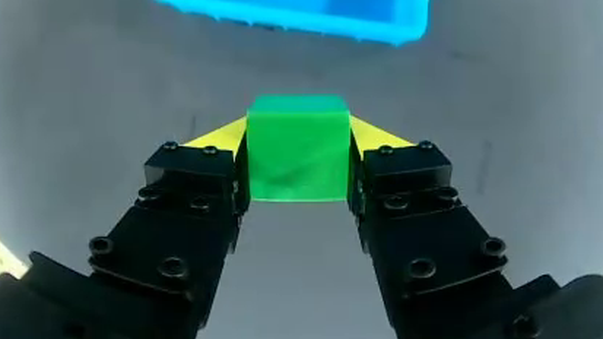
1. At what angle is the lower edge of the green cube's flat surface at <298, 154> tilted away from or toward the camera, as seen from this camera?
Away from the camera by 17°.
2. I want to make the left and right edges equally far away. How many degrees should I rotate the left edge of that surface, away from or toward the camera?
Turn it away from the camera by 1°.
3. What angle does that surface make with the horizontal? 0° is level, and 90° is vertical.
7°.
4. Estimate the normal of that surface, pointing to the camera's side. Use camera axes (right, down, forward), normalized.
x=0.02, y=0.33, z=-0.94
